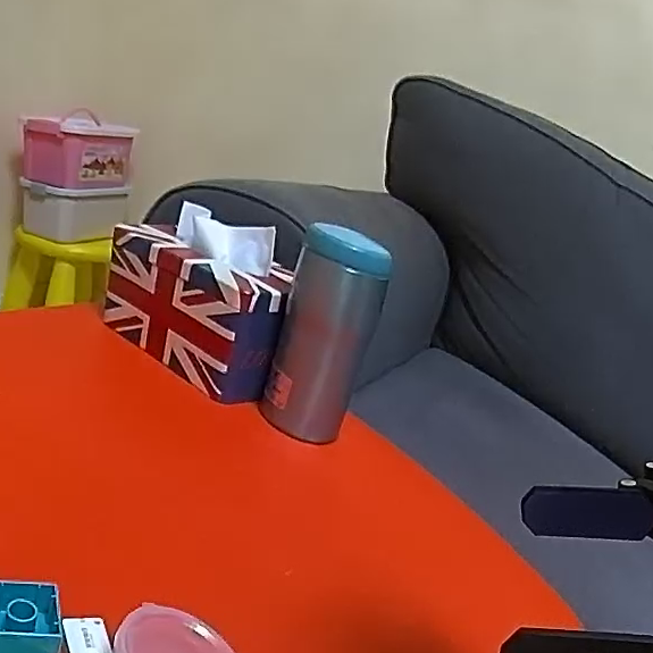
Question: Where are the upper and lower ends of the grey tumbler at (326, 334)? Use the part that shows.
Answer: (352, 229) and (295, 438)

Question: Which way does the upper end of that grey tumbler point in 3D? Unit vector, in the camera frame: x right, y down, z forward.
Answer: [0.30, -0.92, -0.27]

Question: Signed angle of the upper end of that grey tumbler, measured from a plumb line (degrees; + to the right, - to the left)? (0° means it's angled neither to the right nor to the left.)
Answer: -1

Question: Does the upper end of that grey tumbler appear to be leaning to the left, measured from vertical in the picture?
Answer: No

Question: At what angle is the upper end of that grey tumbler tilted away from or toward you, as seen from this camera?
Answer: 17° toward

